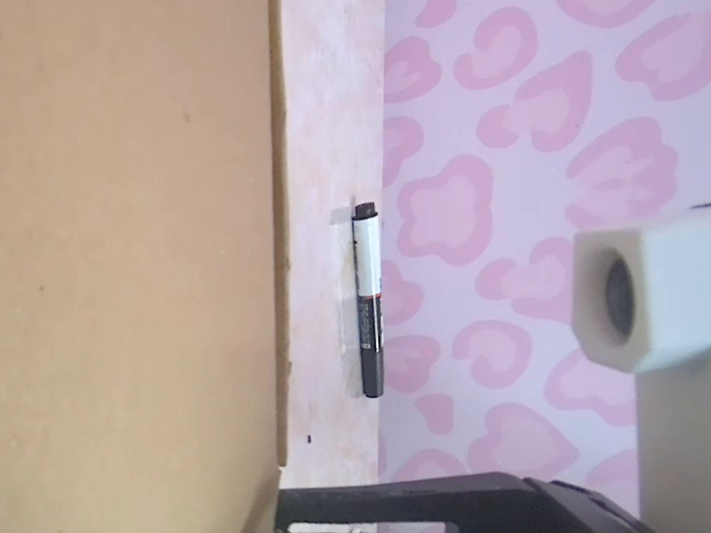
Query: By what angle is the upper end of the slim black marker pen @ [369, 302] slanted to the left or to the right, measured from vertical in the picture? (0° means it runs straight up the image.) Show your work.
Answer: Ends: upper [365, 202]; lower [373, 397]
Result: 2° to the left
